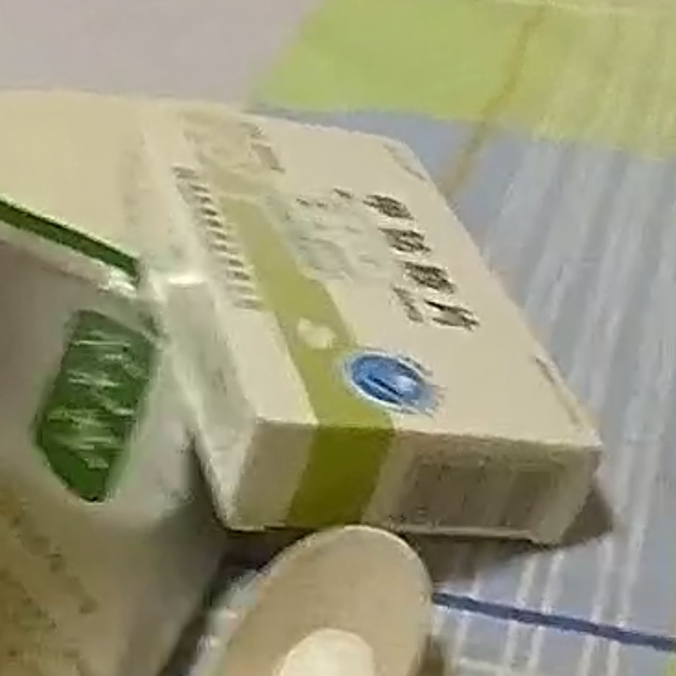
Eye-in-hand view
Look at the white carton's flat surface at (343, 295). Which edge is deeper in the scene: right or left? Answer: The right edge
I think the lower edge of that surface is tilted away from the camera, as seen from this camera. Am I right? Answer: No
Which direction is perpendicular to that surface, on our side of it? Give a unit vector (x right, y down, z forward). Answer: x=0.29, y=-0.80, z=-0.52
